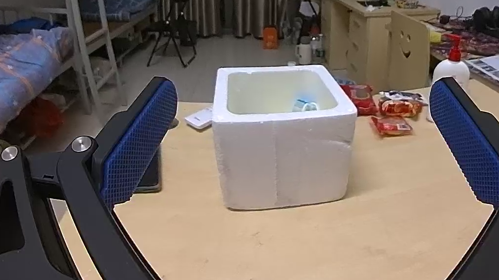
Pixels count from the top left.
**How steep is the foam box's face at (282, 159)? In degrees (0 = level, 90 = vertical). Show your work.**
Normal (right, down, forward): (0.05, 0.58, -0.81)
Up: (-0.05, -0.82, -0.58)
Result: 90°.

